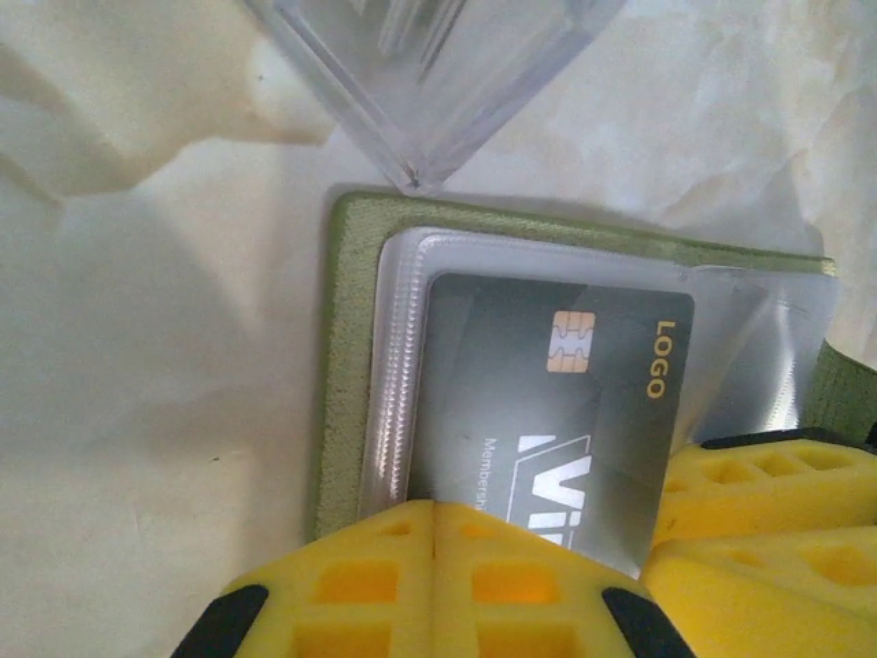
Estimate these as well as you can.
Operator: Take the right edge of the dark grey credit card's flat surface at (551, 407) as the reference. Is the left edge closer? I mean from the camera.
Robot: Yes.
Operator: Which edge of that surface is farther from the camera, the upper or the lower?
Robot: Lower.
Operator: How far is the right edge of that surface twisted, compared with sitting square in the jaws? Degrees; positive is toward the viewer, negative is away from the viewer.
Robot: -24
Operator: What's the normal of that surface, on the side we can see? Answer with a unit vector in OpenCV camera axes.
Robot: (0.42, 0.17, -0.89)
